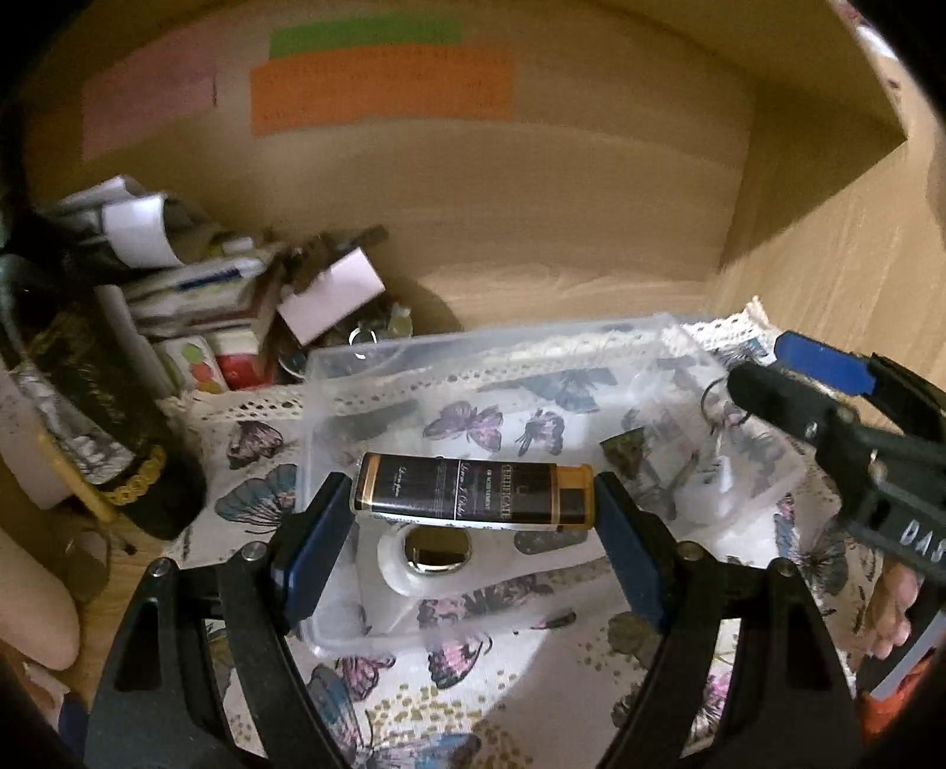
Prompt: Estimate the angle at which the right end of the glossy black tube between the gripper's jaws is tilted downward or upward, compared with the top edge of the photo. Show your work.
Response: Ends: right <595, 497>; left <354, 484>
Result: 3° downward

